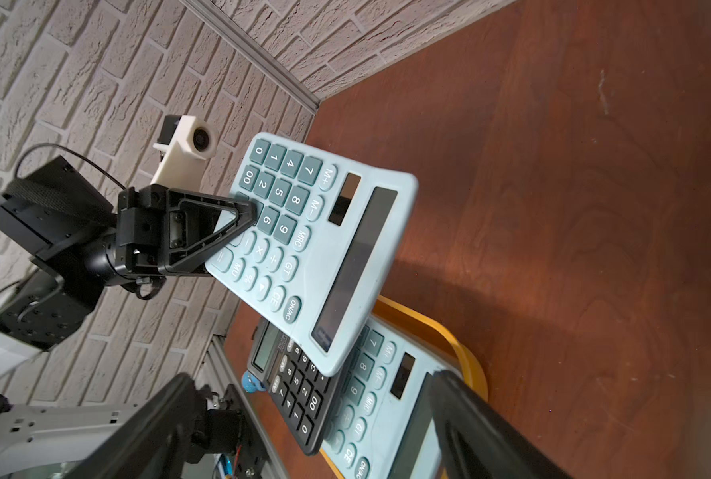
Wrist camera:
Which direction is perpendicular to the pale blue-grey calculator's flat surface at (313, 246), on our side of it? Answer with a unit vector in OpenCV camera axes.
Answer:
[-0.40, -0.23, -0.88]
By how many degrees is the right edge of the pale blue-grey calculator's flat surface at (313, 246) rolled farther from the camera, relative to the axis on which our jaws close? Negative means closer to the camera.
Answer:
-32
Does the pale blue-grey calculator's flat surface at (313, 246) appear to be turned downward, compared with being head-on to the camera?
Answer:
no
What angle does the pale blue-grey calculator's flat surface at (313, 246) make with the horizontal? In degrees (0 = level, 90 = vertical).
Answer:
22 deg
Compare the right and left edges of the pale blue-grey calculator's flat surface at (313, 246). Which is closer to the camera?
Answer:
the right edge
